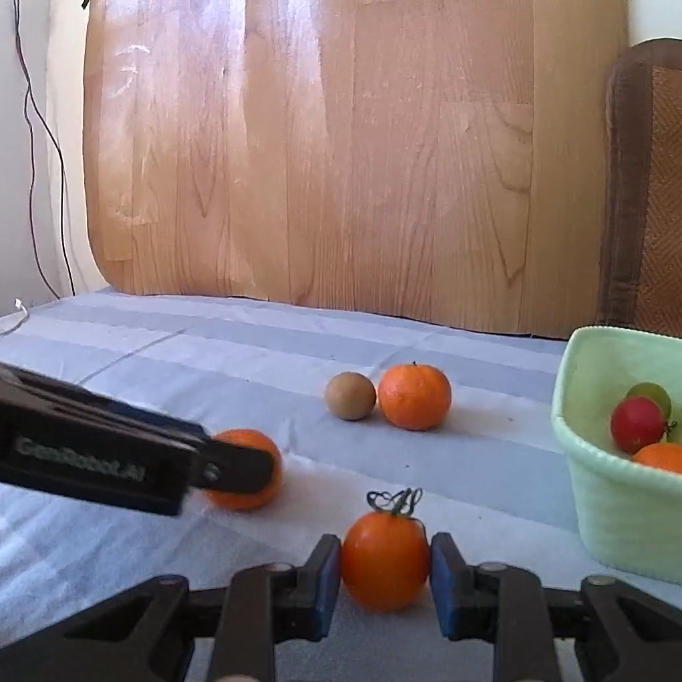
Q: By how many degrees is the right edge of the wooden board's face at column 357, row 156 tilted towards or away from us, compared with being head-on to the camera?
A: towards us by 27 deg
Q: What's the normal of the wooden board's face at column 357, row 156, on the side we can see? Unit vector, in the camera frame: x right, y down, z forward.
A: (-0.48, 0.26, -0.84)
